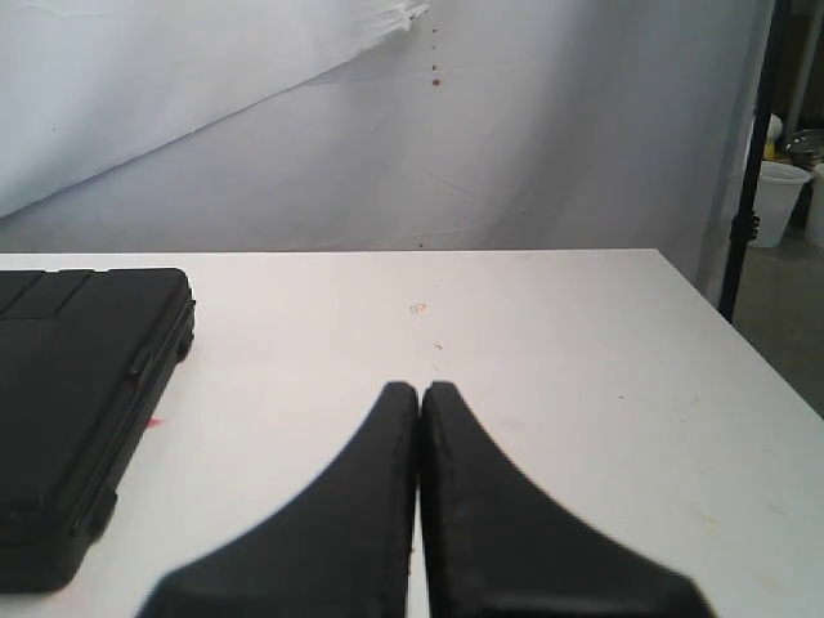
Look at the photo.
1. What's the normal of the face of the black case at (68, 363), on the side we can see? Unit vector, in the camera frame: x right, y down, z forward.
x=0.03, y=-0.88, z=-0.48
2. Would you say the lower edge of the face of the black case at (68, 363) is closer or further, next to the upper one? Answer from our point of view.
closer
